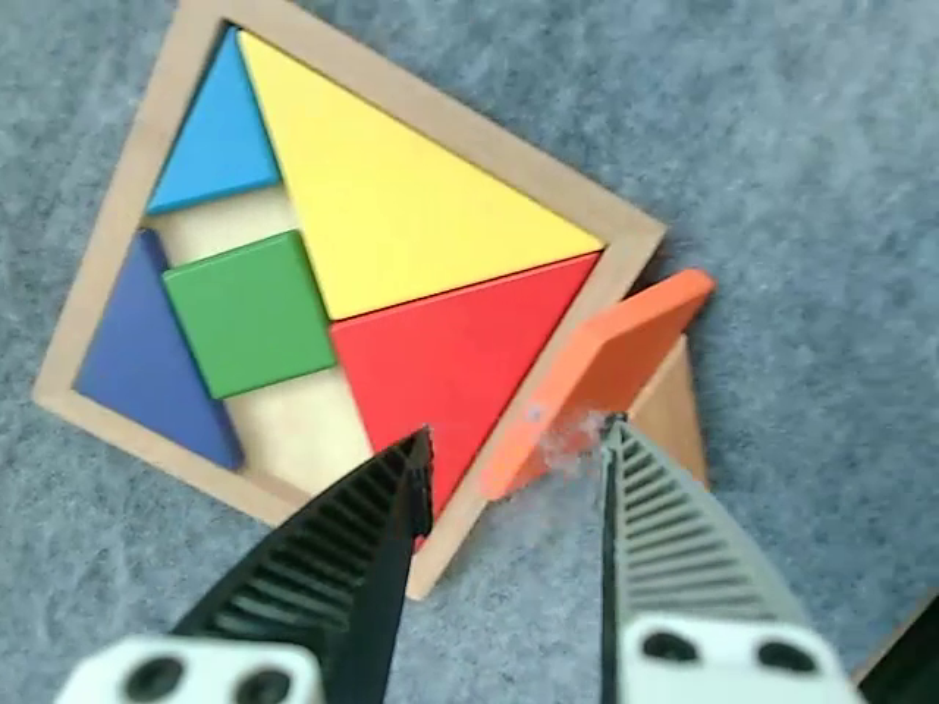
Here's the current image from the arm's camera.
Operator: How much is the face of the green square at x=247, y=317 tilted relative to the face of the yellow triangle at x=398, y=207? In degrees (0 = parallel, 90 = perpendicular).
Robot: 2 deg
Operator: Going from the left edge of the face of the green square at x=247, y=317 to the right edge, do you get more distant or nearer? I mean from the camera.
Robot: nearer
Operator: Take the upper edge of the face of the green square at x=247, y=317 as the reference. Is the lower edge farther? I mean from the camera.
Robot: yes
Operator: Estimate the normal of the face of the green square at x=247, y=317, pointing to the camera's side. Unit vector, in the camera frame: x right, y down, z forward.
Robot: (-0.07, 0.28, -0.96)
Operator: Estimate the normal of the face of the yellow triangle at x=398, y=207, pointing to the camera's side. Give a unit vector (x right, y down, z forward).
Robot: (-0.07, 0.31, -0.95)
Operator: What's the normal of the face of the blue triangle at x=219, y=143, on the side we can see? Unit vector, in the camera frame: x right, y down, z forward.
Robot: (-0.08, 0.28, -0.96)
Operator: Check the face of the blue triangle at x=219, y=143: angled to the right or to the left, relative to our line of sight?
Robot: to the left
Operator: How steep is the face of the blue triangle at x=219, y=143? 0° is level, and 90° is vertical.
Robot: 1 deg
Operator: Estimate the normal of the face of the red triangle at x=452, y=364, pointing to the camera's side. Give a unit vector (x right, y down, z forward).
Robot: (-0.06, 0.30, -0.95)
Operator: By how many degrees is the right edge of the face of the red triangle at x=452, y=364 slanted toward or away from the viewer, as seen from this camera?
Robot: toward the viewer by 5 deg
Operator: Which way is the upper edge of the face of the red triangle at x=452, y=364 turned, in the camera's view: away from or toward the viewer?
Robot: toward the viewer
